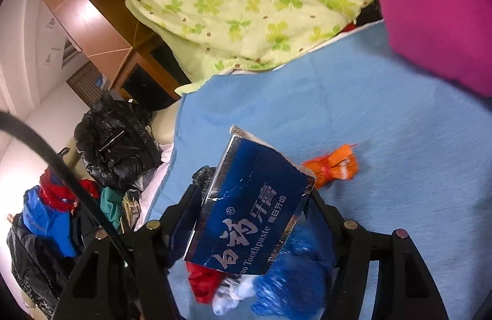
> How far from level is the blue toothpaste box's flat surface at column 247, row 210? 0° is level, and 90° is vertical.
72 degrees.
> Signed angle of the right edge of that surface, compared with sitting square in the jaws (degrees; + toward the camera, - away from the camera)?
-16
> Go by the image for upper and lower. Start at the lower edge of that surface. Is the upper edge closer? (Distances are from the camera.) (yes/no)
Yes.
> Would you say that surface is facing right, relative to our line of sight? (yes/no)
Yes.
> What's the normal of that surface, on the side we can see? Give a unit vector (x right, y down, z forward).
[0.26, 0.18, -0.95]
